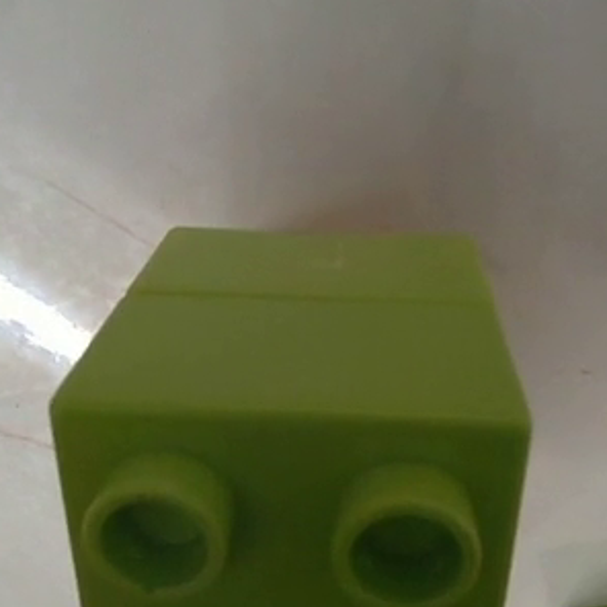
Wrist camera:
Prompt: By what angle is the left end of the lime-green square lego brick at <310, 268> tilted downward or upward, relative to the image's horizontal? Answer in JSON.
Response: {"direction": "up", "degrees": 1}

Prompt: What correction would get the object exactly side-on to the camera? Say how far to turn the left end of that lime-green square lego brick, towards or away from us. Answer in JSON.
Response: {"turn": "none", "degrees": 0}

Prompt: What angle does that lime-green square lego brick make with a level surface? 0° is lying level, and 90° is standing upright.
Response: 3°.

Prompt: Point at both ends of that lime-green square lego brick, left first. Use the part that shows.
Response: <132, 266> and <490, 271>

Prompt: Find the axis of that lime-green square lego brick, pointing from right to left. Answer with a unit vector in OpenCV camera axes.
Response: (-1.00, -0.01, 0.01)

